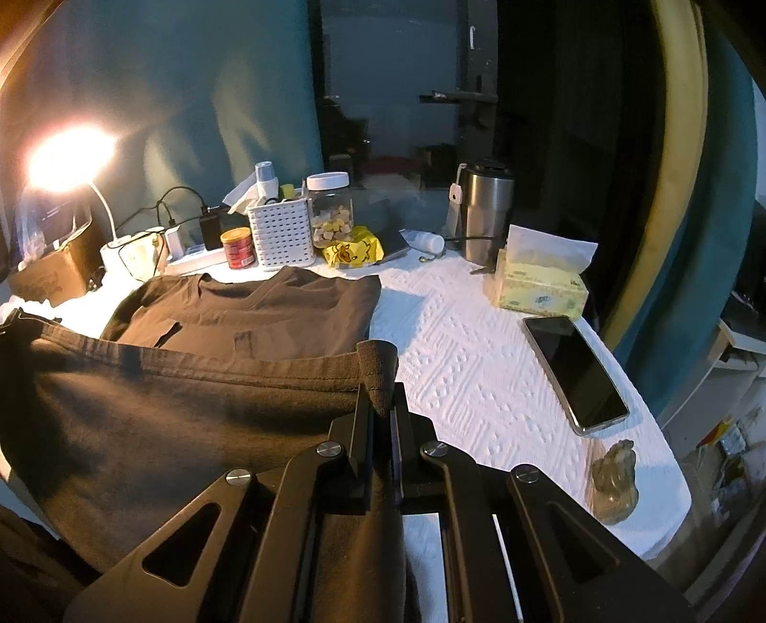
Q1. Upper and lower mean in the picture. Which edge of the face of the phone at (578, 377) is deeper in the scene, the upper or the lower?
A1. upper

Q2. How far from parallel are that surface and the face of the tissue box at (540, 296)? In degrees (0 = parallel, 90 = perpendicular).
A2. 84°

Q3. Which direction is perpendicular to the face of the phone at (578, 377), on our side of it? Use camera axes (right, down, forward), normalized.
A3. [-0.05, -0.79, -0.61]

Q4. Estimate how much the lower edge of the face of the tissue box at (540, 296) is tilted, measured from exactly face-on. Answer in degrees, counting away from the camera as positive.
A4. 28

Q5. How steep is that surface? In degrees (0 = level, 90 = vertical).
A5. 86°

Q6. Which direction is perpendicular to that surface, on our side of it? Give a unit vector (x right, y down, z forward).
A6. [-0.29, 0.51, -0.81]

